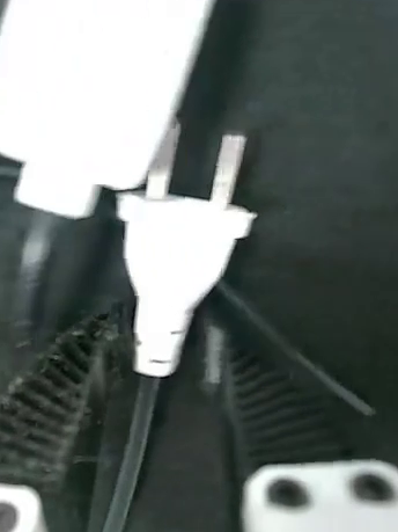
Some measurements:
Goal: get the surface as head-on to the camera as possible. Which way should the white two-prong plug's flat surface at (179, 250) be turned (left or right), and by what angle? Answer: turn it right by 2 deg
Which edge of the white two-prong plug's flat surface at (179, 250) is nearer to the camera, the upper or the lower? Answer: the upper edge
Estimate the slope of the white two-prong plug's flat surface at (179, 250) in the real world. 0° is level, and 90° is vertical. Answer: 5 deg
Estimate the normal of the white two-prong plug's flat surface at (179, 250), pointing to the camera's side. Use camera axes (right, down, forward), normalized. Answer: x=0.01, y=0.34, z=-0.94
